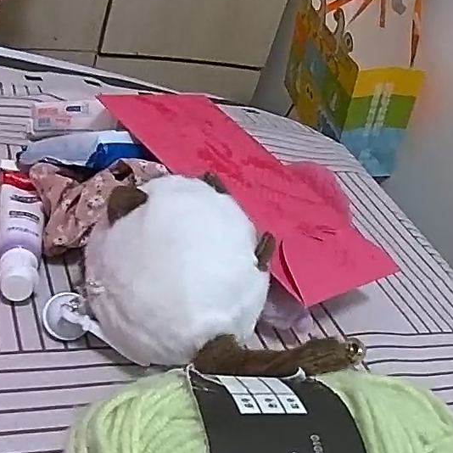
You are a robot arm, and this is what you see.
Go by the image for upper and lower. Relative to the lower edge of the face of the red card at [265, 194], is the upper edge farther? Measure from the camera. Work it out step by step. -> Normal (right, down, forward): [0.40, -0.77, -0.50]
Result: yep
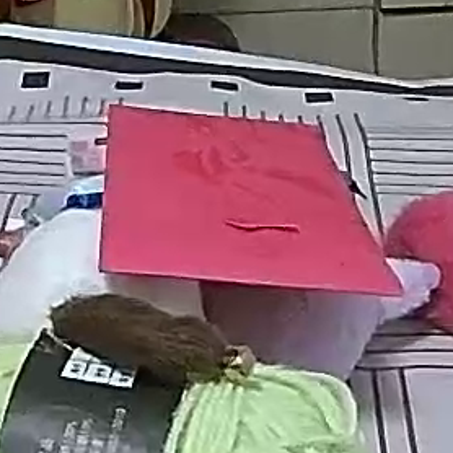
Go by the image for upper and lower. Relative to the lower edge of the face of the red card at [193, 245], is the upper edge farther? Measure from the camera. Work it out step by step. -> Normal (right, down, forward): [0.10, -0.94, -0.33]
Result: yep
